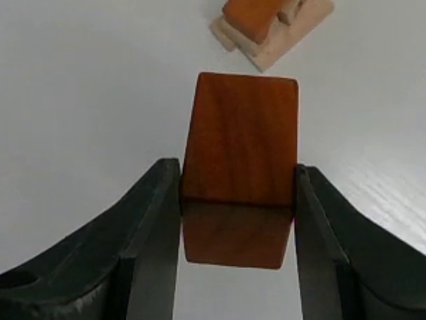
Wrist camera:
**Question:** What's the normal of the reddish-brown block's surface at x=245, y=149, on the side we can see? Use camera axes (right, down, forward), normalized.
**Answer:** [-0.07, -0.41, -0.91]

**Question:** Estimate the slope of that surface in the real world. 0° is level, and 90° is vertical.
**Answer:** 22°

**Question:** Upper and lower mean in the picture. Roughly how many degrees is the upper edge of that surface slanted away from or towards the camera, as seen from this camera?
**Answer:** away by 25°

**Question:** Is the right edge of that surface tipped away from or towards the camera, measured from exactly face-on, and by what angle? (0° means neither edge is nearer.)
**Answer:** towards by 1°

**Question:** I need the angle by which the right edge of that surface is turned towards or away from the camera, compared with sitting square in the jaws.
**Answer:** towards by 1°

